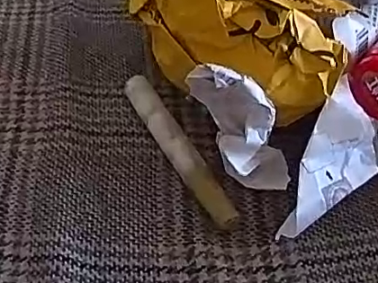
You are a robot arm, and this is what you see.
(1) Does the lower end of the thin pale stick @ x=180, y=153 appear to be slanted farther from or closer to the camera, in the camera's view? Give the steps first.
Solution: Ends: lower x=232, y=227; upper x=129, y=78
Axis, upper to lower (right, down, forward): x=0.47, y=0.66, z=-0.58
Result: Closer
